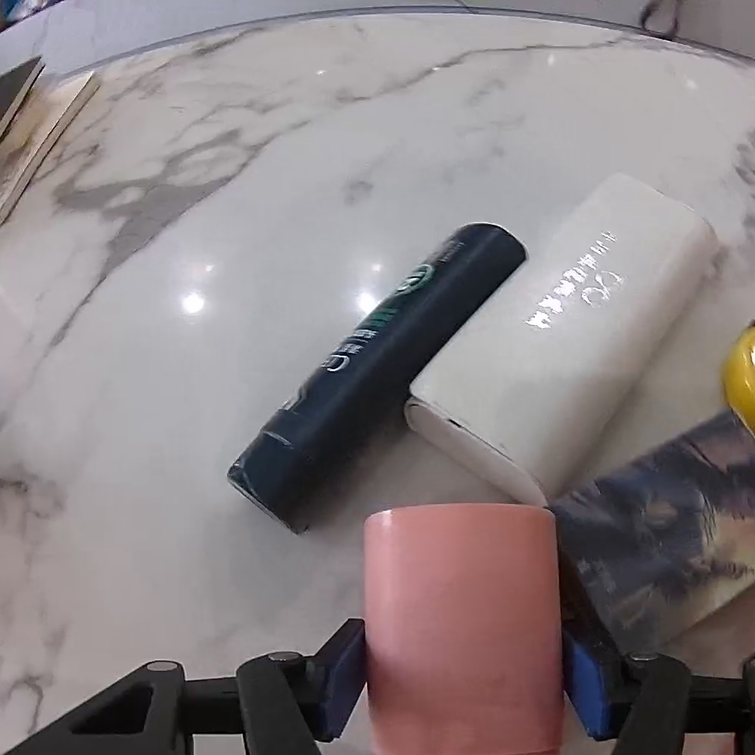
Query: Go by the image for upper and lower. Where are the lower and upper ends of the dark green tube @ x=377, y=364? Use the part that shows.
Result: x=259, y=508 and x=504, y=228
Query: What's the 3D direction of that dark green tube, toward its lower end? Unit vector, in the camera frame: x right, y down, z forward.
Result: x=-0.62, y=0.72, z=-0.31
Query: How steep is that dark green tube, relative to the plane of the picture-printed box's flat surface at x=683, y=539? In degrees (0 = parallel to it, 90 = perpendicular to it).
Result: 2 degrees
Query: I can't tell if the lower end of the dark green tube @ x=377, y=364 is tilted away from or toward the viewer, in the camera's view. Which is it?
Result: toward
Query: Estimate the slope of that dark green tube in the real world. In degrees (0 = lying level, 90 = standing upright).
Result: 2 degrees
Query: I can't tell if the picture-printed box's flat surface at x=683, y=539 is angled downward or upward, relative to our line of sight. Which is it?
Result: up
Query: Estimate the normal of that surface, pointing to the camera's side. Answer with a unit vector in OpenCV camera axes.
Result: x=-0.13, y=-0.52, z=-0.85
